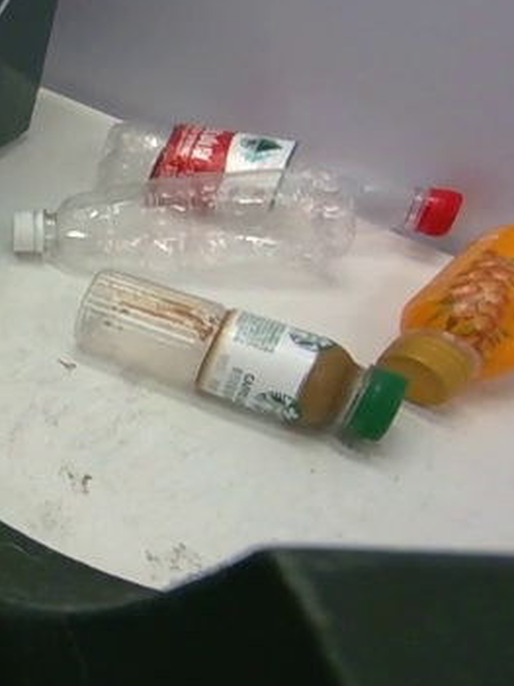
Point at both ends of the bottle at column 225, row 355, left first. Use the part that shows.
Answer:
column 83, row 300 and column 393, row 420
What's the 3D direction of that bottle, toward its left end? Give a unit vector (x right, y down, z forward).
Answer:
(-0.92, -0.40, 0.05)
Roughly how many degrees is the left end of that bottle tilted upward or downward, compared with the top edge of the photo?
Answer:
upward by 21 deg
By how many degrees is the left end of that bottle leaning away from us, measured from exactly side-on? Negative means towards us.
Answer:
4
